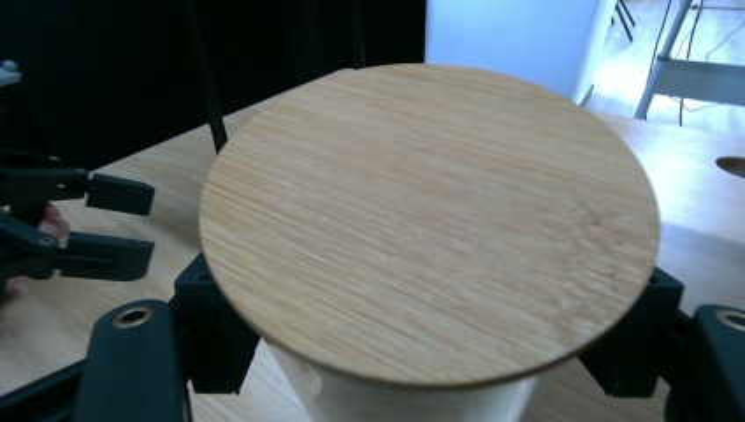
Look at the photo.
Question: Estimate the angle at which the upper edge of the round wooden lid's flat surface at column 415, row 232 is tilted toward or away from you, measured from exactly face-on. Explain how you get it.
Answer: Normal (right, down, forward): (-0.04, -0.68, -0.74)
Result: 39 degrees away

